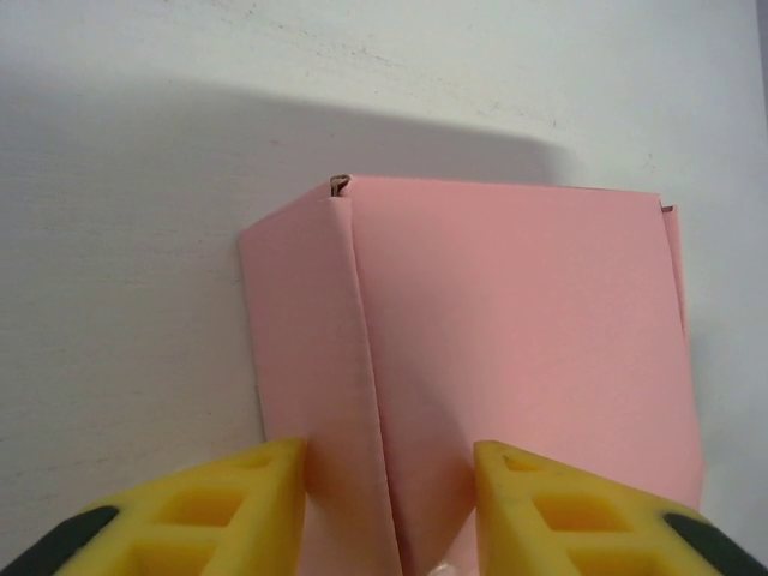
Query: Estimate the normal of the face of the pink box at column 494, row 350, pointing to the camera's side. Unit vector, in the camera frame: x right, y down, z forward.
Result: [0.61, -0.11, -0.78]
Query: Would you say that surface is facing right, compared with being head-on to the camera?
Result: Yes.
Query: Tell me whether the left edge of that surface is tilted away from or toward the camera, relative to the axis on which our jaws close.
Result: Toward.
